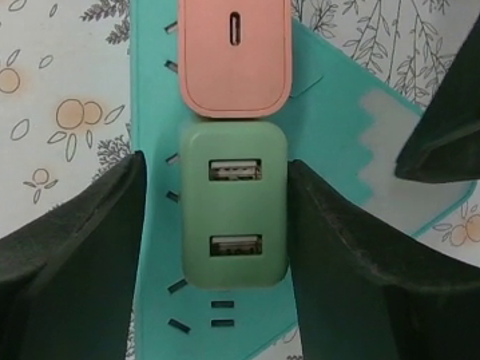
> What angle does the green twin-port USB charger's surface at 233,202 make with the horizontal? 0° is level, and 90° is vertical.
11°
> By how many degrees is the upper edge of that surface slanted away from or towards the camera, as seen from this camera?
towards by 12°
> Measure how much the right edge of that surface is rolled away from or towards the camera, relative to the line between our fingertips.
away by 4°
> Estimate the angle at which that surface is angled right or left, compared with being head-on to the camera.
right by 6°
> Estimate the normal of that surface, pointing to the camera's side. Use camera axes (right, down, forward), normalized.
x=0.11, y=0.17, z=-0.98
